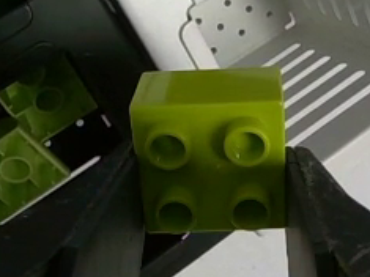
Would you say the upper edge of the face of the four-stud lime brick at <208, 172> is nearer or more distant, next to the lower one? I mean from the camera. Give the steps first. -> Normal (right, down, forward): [-0.06, 0.46, -0.88]
Result: nearer
